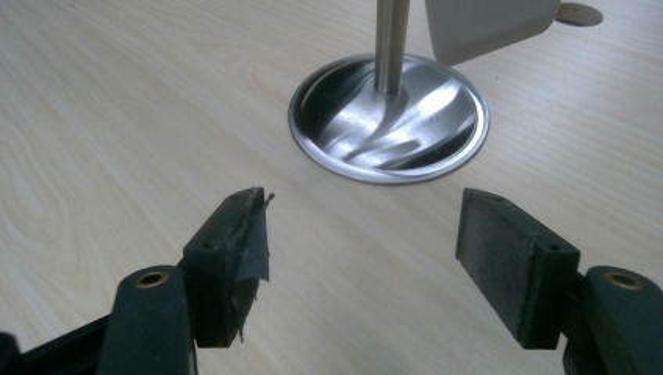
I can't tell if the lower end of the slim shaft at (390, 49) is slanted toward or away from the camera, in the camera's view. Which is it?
away from the camera
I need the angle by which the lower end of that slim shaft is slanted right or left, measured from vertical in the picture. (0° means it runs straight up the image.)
left by 4°
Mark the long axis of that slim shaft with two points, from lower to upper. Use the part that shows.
(386, 94) and (393, 0)
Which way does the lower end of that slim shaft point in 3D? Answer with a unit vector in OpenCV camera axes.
x=0.06, y=0.63, z=0.78
